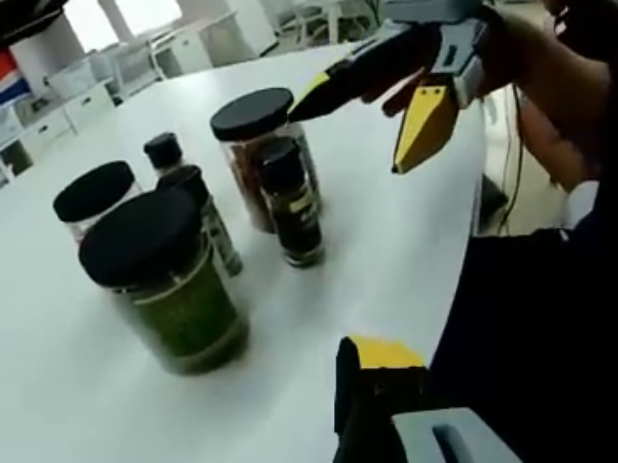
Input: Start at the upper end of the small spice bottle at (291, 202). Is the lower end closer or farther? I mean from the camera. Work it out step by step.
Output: Ends: lower (307, 266); upper (272, 140)
Axis, upper to lower (right, down, forward): x=0.20, y=0.77, z=0.61
Result: farther
